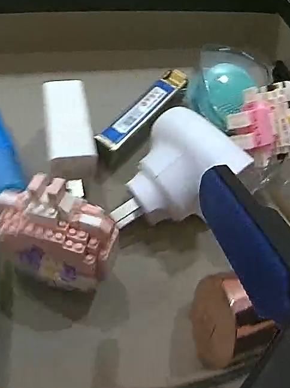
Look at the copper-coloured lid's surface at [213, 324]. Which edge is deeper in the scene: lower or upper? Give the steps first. Normal (right, down, forward): (-0.96, 0.07, -0.25)
Result: the lower edge
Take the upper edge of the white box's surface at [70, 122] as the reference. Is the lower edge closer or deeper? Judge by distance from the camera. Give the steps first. Normal (right, down, forward): (0.23, -0.45, -0.87)
Result: closer
